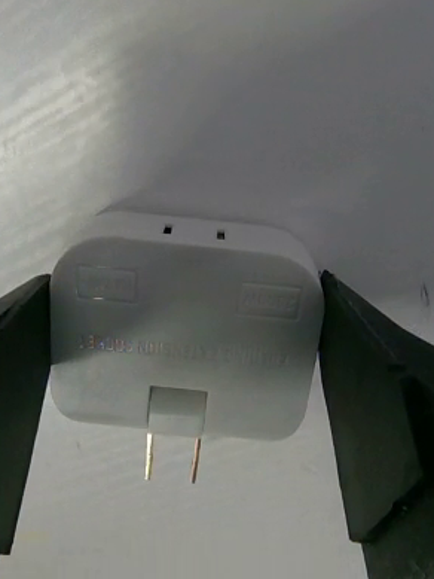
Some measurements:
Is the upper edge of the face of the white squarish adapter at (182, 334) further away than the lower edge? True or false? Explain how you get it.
Normal (right, down, forward): [-0.01, 0.45, -0.90]
Result: False.
